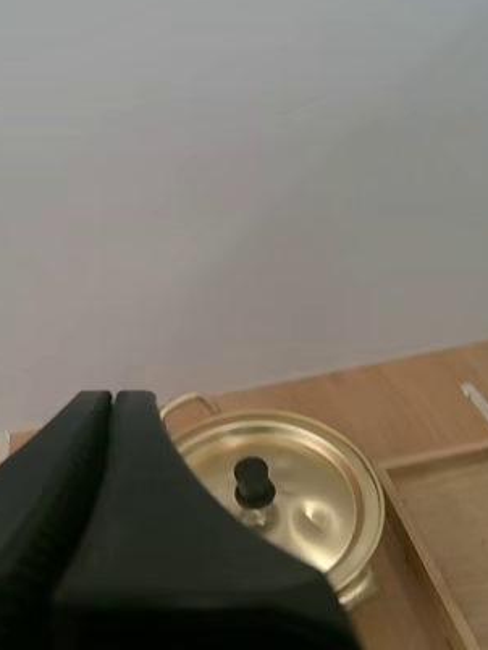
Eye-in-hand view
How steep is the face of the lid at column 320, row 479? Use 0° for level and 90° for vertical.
3 degrees
